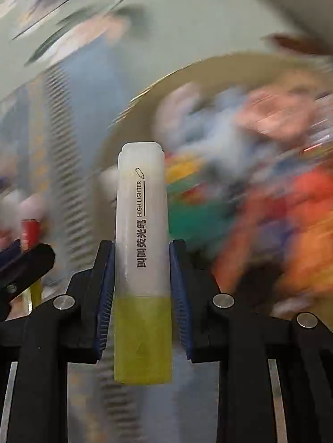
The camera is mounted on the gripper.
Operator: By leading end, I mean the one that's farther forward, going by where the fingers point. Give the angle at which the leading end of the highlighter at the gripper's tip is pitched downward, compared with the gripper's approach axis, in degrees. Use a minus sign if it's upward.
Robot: -41
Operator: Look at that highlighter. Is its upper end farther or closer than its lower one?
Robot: Farther.
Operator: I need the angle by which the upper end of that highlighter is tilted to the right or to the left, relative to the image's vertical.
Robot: 2° left.
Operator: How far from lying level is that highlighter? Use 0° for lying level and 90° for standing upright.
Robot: 10°.
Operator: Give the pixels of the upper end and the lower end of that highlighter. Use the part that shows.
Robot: (137, 142) and (145, 386)
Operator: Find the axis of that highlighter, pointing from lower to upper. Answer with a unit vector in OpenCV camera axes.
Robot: [-0.08, -0.90, 0.42]
